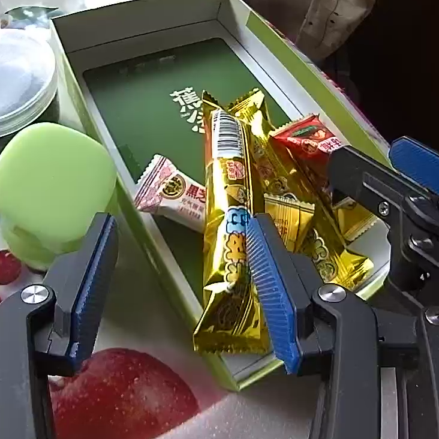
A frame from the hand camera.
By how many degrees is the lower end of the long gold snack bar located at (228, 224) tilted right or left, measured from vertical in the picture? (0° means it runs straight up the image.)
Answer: 0°
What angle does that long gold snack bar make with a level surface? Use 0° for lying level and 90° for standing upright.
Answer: 0°
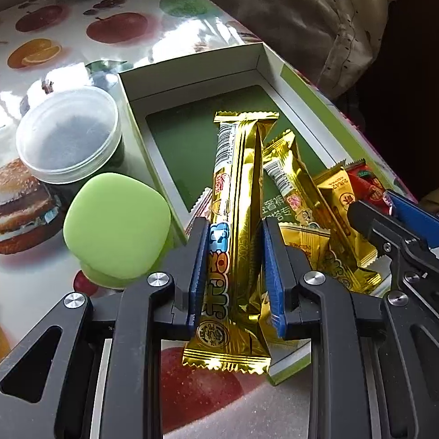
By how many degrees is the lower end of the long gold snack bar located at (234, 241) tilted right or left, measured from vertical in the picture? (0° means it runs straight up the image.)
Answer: 4° left
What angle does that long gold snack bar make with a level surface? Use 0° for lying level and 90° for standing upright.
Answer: 7°
